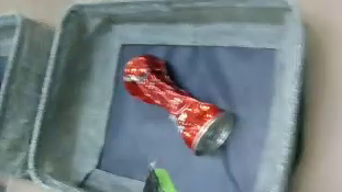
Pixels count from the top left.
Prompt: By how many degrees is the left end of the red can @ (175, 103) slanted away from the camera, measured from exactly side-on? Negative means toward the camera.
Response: 28

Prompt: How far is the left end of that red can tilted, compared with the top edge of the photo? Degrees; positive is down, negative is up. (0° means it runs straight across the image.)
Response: -40

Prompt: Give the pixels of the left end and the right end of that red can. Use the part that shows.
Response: (126, 63) and (224, 144)

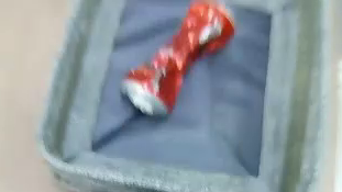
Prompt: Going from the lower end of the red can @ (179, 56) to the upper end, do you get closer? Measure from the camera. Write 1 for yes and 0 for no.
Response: 0

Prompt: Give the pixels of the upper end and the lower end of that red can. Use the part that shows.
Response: (227, 8) and (134, 106)

